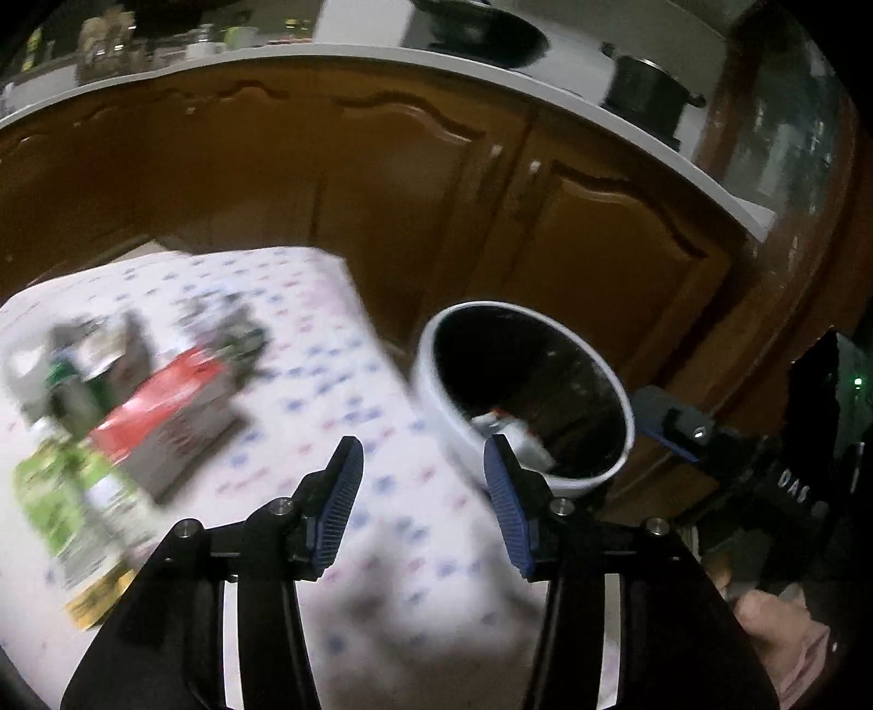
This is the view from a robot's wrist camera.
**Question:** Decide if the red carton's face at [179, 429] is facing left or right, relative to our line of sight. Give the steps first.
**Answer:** Normal (right, down, forward): [0.90, 0.41, -0.13]
Result: Right

